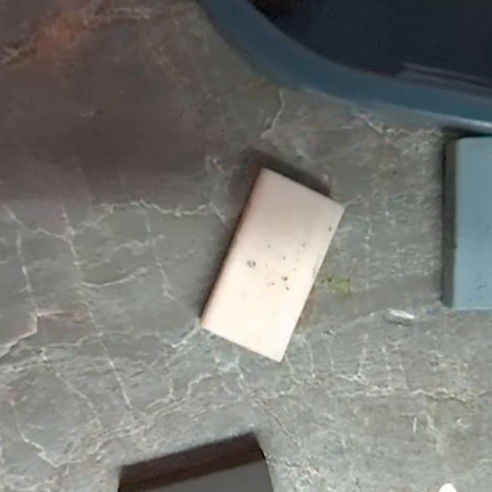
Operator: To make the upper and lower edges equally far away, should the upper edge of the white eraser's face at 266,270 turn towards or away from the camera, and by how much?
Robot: turn it 5 degrees away from the camera
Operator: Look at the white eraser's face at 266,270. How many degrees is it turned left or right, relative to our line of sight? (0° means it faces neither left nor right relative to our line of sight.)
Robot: 7 degrees right
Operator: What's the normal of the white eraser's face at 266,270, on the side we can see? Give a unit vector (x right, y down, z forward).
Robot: x=0.09, y=0.05, z=-0.99
